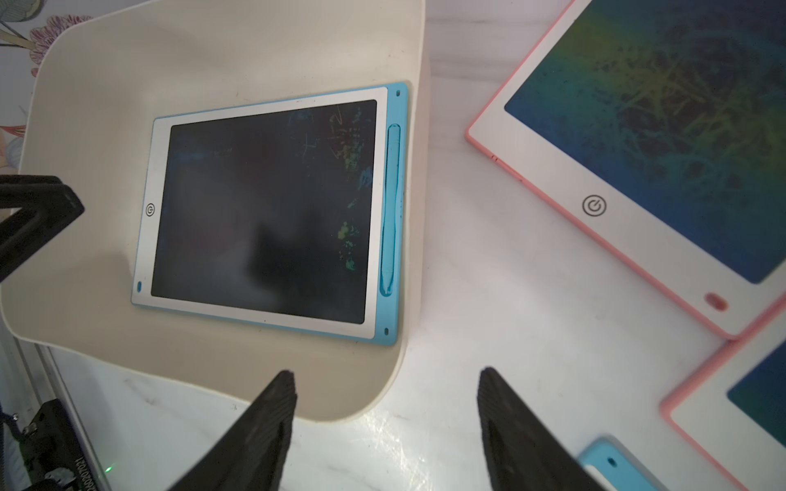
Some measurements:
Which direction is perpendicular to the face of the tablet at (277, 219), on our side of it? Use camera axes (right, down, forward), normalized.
x=-0.26, y=-0.04, z=-0.97
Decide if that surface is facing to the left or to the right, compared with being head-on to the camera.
to the left
